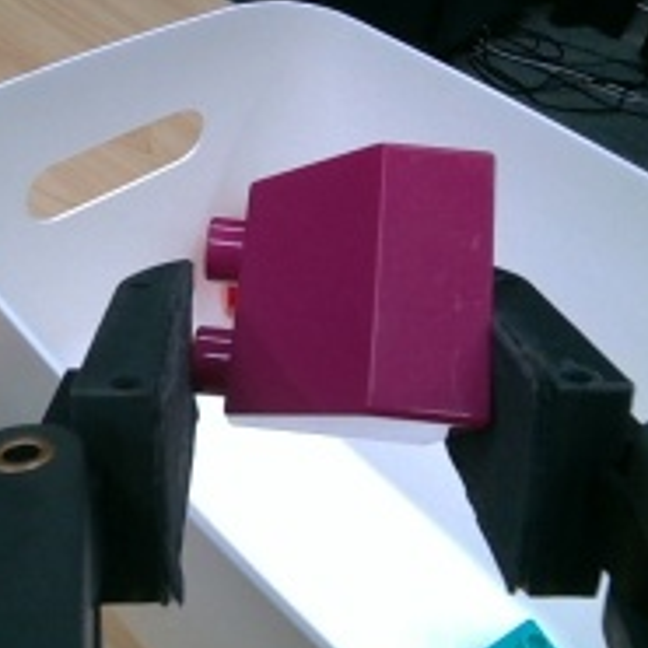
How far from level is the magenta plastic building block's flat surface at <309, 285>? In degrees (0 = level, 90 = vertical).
49°

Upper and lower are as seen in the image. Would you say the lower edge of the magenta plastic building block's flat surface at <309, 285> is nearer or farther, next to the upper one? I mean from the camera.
nearer

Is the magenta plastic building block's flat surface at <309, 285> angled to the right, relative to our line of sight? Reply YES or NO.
NO

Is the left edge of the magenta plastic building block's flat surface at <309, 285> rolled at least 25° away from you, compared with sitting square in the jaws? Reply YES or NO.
YES

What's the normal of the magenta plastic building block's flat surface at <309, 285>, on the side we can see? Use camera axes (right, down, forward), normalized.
(-0.53, -0.20, -0.82)

